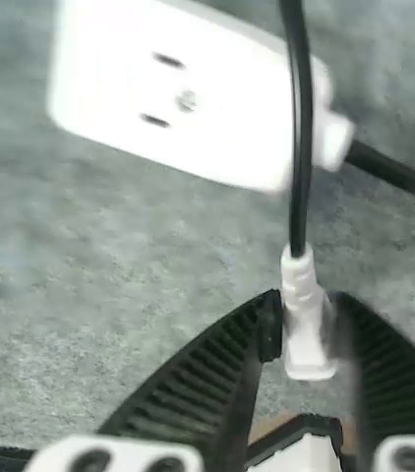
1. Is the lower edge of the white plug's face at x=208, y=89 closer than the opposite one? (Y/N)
N
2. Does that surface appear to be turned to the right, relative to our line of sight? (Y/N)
N
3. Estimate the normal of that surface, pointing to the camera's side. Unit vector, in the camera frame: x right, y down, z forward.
(-0.31, 0.43, -0.85)
